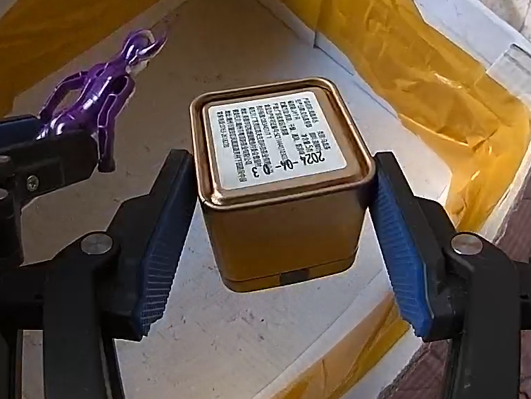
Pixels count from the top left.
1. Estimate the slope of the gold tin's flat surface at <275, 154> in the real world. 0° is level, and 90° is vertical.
26°.
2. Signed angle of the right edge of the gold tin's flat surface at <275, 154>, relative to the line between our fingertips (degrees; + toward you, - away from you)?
1
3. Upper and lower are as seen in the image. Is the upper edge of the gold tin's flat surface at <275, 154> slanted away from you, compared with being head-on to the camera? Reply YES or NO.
YES
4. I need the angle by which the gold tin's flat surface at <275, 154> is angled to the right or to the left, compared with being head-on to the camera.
To the left by 2°.
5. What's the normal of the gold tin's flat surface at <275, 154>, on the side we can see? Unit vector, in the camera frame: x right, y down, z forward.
x=-0.04, y=-0.59, z=-0.81
